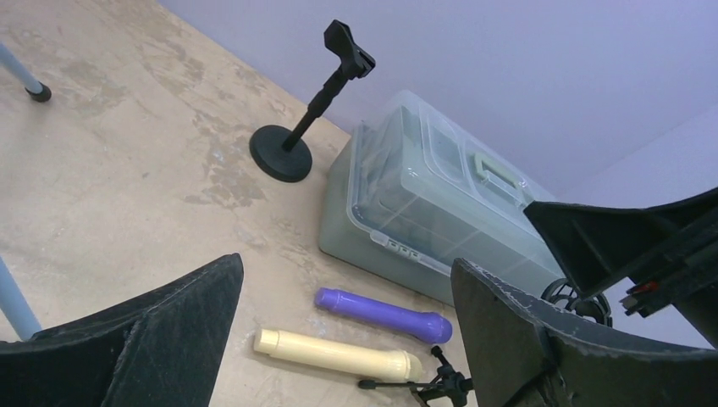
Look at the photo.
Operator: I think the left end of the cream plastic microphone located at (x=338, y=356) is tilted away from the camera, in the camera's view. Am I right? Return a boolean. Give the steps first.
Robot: Ends: left (x=254, y=339); right (x=422, y=374)
Axis, right to left (right, down, forward): x=-0.86, y=-0.34, z=-0.37
Result: false
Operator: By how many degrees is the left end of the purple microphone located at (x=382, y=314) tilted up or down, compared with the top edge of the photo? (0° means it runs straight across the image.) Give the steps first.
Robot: Ends: left (x=315, y=295); right (x=451, y=334)
Result: up by 16°
